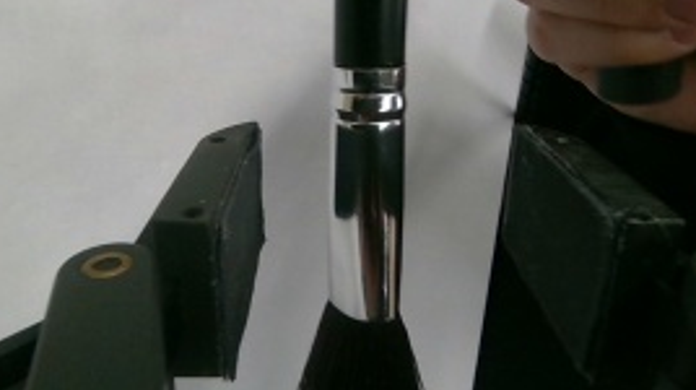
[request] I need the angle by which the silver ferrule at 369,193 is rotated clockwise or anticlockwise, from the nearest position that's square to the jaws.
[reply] 0 degrees.
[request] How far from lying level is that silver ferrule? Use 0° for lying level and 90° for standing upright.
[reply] 38 degrees.
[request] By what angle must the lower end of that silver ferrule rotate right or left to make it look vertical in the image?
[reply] Turn it 1 degree right.
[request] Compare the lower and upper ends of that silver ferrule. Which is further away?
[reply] The lower end.
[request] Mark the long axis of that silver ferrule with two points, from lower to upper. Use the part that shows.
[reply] 367,321 and 370,68
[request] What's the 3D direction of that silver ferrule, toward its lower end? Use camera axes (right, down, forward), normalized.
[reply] (-0.01, 0.96, 0.29)
